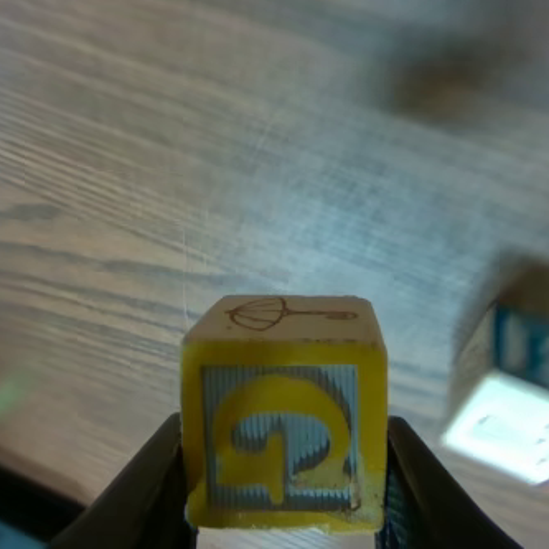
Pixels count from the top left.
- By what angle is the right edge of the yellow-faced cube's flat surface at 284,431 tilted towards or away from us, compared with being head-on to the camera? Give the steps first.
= Normal (right, down, forward): x=-0.09, y=0.13, z=-0.99
Result: Towards by 4°.
